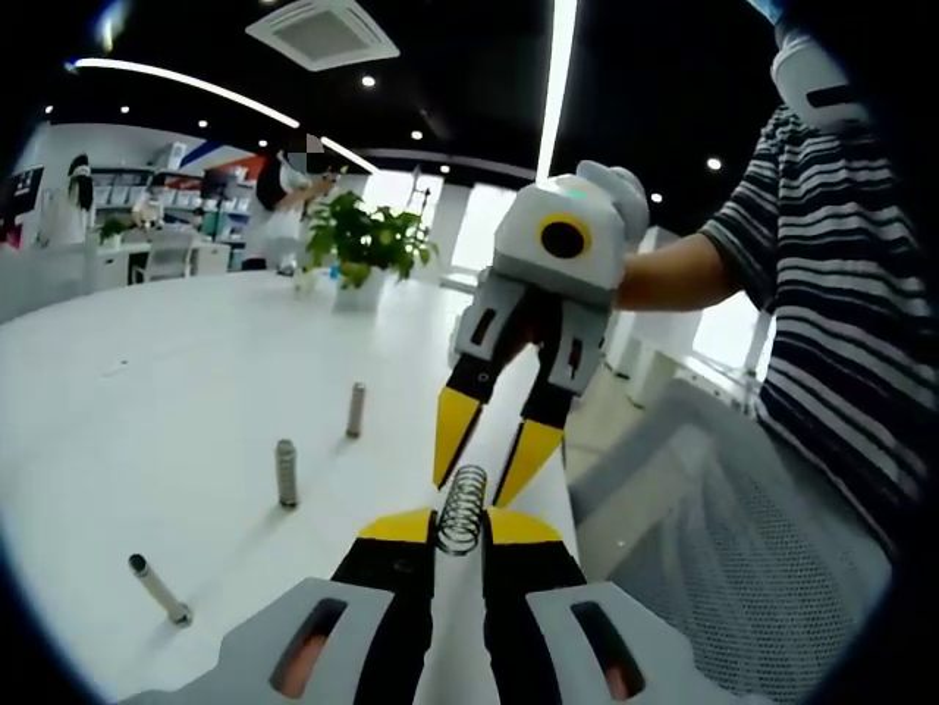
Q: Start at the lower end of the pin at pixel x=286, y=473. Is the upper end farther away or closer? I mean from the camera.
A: closer
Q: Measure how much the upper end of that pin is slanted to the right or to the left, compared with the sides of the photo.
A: left by 3 deg
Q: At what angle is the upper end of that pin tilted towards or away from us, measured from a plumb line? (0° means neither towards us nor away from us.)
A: 0 deg
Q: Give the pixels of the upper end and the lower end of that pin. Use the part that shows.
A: x=285, y=439 and x=289, y=507
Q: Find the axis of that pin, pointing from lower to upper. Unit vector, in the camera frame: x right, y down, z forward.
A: (0.27, -0.93, -0.25)
